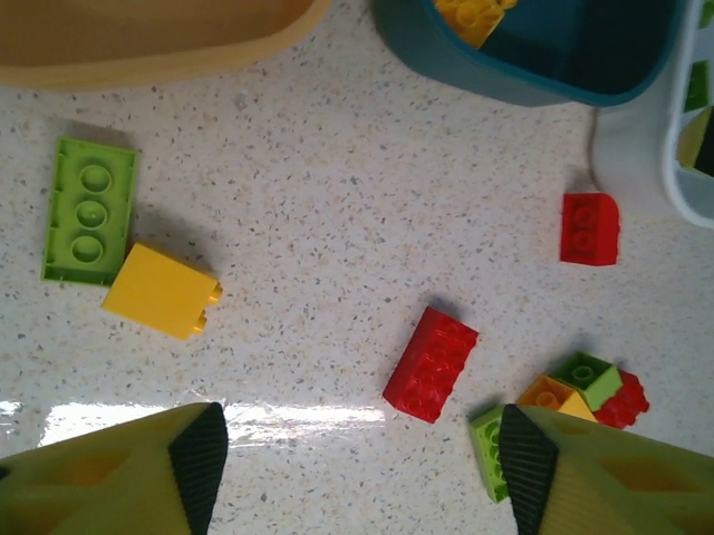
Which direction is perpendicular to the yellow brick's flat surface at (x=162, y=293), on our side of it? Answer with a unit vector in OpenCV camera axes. (0.35, 0.14, -0.93)
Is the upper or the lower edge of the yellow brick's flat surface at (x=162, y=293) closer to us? the upper edge
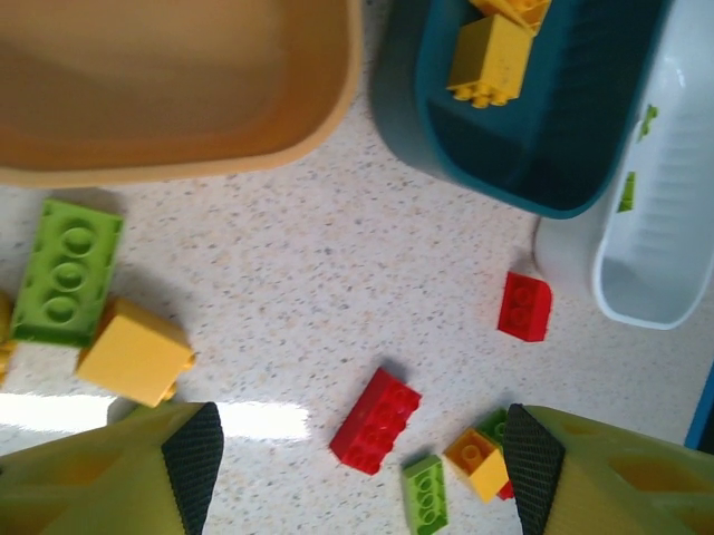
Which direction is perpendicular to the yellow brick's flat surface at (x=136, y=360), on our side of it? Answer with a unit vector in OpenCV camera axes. (0.46, 0.20, -0.86)
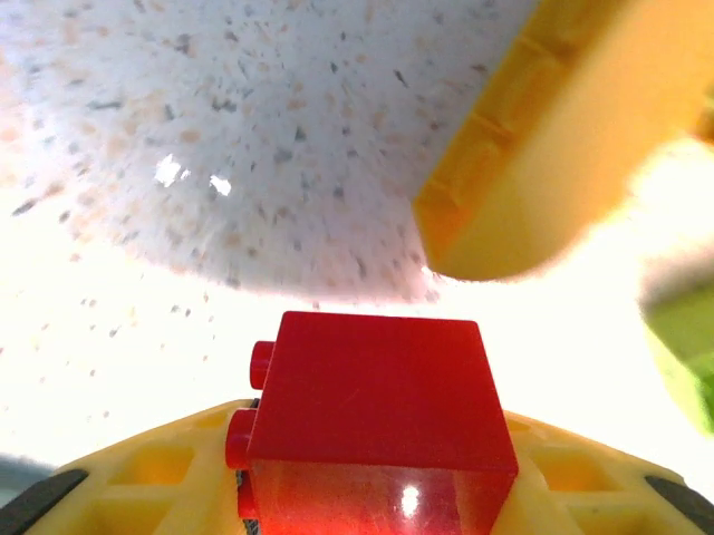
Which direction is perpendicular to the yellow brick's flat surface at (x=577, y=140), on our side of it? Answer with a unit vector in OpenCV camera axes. (-0.04, 0.51, -0.86)
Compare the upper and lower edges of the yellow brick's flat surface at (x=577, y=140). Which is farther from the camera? the lower edge
